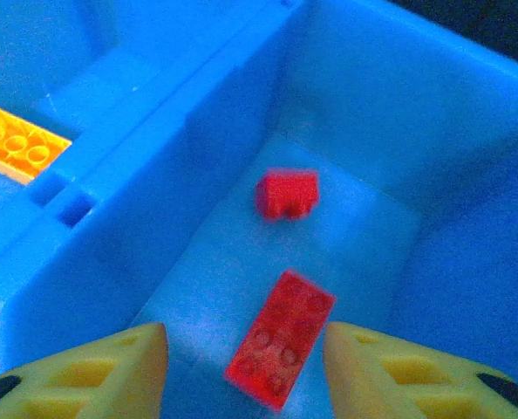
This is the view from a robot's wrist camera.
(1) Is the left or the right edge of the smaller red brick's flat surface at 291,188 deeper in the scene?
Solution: right
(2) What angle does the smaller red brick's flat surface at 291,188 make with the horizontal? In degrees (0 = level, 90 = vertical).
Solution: 5 degrees
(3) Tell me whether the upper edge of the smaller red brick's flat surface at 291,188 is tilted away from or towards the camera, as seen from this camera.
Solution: away
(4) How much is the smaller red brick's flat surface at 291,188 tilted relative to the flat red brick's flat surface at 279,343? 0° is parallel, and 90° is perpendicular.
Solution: 8 degrees
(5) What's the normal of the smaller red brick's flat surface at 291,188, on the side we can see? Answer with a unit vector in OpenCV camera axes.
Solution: (0.18, -0.37, -0.91)
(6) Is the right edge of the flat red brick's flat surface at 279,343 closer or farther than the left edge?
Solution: farther
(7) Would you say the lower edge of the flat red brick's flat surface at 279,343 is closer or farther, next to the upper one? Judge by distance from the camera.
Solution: closer
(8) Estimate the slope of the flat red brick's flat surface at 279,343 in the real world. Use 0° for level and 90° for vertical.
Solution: 4 degrees
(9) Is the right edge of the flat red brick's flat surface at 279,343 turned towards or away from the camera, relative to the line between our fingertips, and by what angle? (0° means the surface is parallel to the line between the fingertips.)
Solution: away by 5 degrees
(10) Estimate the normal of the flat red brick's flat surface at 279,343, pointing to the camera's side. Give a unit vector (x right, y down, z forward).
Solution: (0.13, -0.49, -0.86)
